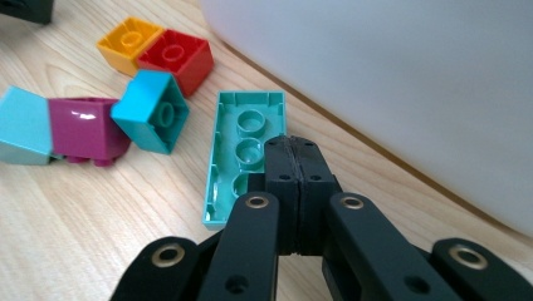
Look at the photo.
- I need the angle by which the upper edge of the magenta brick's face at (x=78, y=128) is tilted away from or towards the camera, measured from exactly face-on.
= 12 deg towards the camera
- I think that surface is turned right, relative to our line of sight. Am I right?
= no
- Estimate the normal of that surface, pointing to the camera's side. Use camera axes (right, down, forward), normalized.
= [-0.11, 0.22, -0.97]
